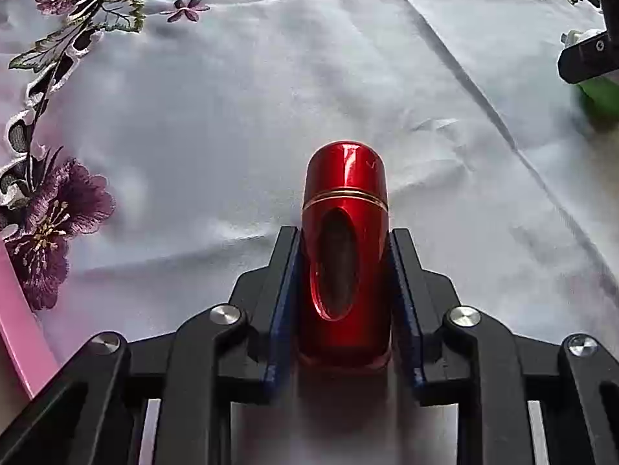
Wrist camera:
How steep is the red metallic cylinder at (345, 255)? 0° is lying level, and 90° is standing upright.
0°.

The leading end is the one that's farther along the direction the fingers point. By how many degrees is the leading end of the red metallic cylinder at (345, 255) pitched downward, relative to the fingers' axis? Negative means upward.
-34

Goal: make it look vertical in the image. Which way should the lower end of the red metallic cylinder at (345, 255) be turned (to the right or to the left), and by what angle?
Turn it to the left by 2°.

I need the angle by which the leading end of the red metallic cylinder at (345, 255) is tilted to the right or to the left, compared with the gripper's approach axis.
To the left by 1°.

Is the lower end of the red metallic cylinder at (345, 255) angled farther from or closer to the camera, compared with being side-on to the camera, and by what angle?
Closer to the camera by 26°.

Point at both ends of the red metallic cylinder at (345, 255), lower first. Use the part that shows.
(348, 368) and (342, 141)

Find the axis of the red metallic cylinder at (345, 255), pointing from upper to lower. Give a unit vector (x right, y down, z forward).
[-0.02, 0.89, -0.45]

